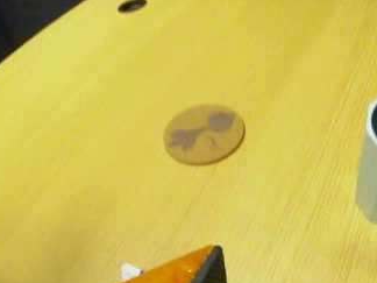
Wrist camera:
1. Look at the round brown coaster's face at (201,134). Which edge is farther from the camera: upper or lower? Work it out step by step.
Normal (right, down, forward): x=-0.23, y=-0.65, z=-0.73
Result: The upper edge.
